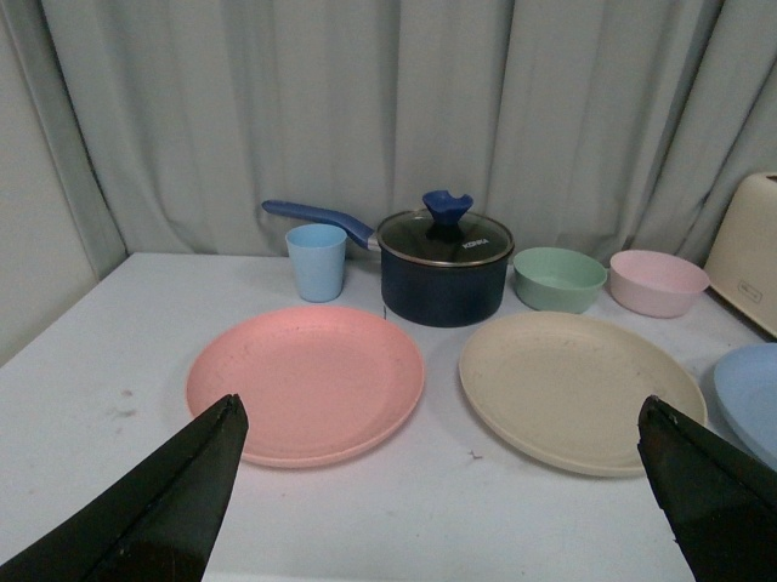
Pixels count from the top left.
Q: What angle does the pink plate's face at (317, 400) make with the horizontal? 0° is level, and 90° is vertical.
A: 1°
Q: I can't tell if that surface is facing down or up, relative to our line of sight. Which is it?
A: up
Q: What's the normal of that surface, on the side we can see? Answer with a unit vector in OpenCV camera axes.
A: x=0.00, y=-0.87, z=-0.50
